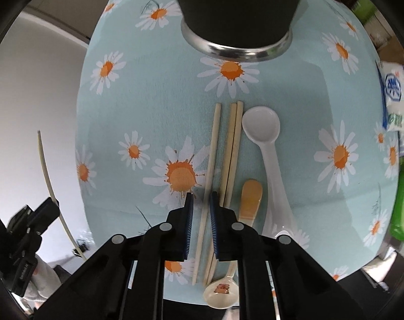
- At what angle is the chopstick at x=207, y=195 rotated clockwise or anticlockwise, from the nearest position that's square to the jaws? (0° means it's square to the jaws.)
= Clockwise by 7°
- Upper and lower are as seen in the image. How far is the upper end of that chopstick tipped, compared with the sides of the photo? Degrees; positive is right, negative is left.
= 8
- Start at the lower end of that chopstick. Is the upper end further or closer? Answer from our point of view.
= Closer
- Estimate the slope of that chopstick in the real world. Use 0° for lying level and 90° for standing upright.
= 0°
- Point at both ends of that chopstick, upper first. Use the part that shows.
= x=218, y=103 and x=193, y=285
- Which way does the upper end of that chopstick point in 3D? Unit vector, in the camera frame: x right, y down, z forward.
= (0.12, -0.99, -0.10)
